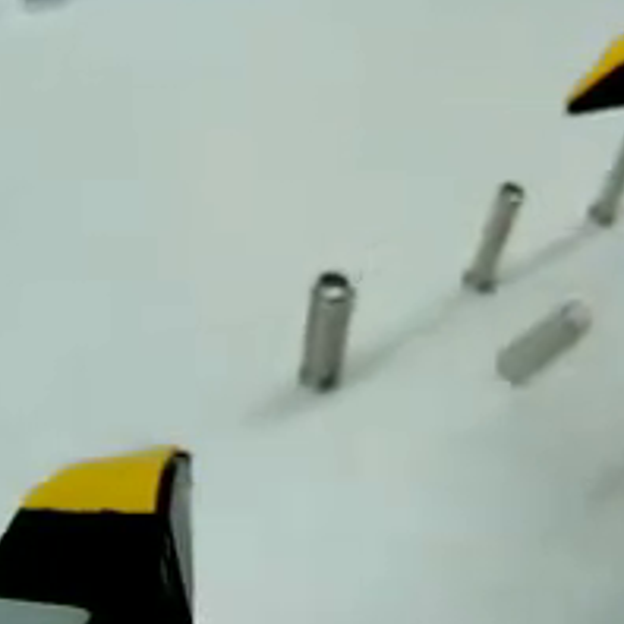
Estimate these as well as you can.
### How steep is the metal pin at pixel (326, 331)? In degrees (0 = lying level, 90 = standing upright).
88°

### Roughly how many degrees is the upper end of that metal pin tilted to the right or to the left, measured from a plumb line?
to the right by 1°

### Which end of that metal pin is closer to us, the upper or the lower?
the upper end

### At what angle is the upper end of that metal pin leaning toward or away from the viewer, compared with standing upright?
away from the viewer by 2°

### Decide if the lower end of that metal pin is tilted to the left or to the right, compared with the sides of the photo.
to the left

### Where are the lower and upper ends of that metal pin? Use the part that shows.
(317, 390) and (336, 272)

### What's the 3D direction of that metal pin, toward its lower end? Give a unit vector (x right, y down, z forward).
[-0.09, 0.65, 0.75]

